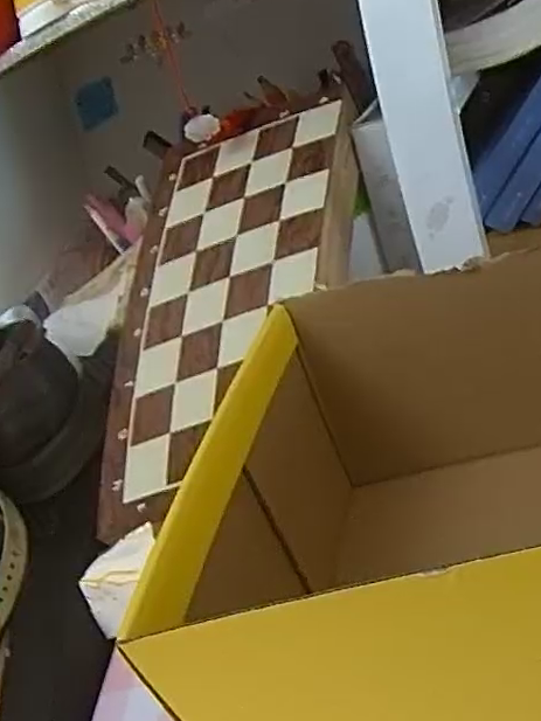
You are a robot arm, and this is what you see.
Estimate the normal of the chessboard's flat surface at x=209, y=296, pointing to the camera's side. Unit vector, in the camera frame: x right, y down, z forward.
[-0.48, -0.48, -0.73]
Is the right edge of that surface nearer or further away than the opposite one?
Nearer
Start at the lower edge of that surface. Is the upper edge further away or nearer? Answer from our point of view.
Further away
